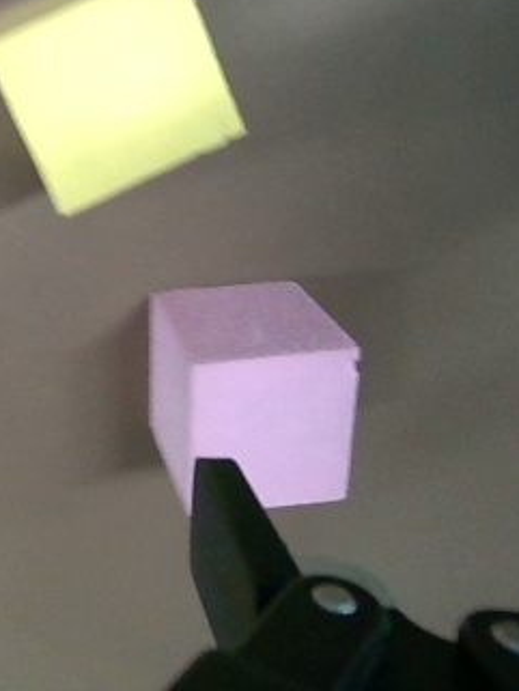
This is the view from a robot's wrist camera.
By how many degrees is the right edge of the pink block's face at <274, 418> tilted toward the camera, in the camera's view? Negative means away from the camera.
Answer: -23
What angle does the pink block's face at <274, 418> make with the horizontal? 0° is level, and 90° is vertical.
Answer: 1°.
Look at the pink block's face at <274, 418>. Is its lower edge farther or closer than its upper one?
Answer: Farther.
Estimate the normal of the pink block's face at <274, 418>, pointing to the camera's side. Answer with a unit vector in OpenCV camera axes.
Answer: (0.32, 0.45, -0.83)
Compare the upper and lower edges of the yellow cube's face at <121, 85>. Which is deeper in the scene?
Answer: Lower.
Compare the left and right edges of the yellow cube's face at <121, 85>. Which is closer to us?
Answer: Left.
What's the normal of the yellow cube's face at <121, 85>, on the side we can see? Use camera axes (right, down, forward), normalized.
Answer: (0.36, 0.47, -0.81)
